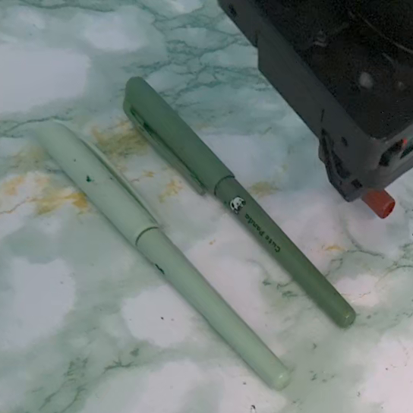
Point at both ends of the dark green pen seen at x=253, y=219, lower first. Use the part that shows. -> x=352, y=322 and x=124, y=85
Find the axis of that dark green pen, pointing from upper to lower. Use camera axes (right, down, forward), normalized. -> (0.62, 0.62, -0.49)
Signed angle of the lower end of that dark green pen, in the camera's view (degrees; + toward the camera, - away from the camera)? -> 27
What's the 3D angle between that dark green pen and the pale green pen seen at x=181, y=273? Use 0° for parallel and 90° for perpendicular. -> 2 deg.
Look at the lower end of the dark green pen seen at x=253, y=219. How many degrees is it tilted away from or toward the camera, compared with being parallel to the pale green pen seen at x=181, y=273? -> 0 deg.
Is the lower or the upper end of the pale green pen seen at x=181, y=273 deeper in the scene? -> Upper.
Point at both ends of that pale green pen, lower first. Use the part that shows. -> x=284, y=386 and x=45, y=122
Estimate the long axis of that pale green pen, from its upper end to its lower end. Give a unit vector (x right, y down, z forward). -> (0.59, 0.64, -0.49)
